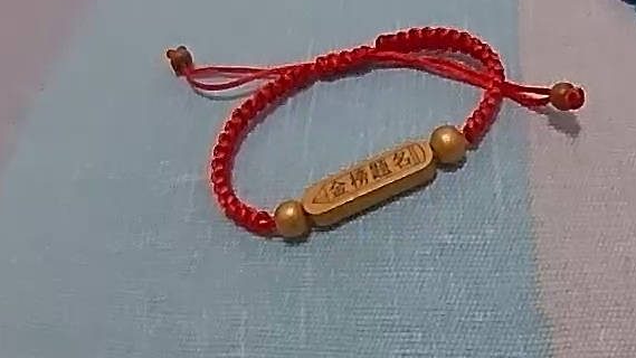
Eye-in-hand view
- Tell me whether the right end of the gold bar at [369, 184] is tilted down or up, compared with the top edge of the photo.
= Up
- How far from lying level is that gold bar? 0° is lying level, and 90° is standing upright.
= 0 deg
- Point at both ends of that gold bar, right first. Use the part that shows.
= [433, 157] and [305, 212]
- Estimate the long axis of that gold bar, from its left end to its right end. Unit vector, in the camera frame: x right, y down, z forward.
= [0.92, -0.39, -0.02]
